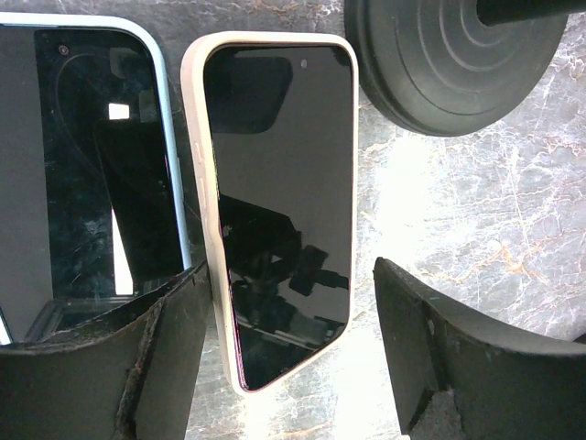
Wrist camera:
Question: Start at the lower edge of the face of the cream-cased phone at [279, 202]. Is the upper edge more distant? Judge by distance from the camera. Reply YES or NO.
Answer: NO

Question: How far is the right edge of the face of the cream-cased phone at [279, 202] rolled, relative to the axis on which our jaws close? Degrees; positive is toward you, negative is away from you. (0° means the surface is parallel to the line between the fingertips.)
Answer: -35

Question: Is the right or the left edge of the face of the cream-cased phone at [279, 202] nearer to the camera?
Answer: The left edge.

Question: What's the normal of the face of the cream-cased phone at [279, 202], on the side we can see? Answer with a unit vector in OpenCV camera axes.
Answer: x=0.57, y=0.26, z=-0.78

